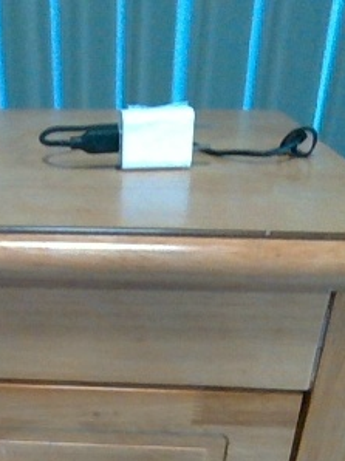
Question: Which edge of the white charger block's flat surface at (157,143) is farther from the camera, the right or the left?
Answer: right

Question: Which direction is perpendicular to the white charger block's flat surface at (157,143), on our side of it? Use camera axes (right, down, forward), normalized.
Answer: x=0.28, y=0.17, z=-0.94

